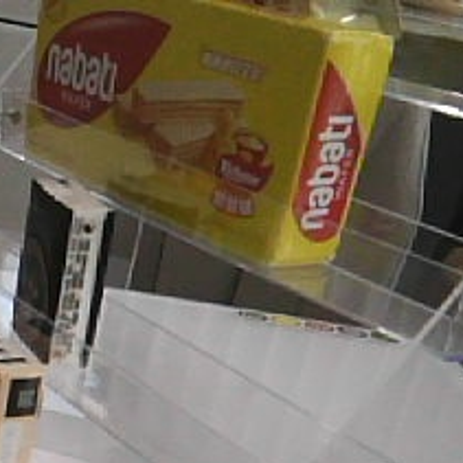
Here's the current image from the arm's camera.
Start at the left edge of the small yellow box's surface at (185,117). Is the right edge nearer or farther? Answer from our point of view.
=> nearer
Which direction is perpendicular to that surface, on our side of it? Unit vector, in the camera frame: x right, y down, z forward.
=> (-0.72, 0.01, -0.70)
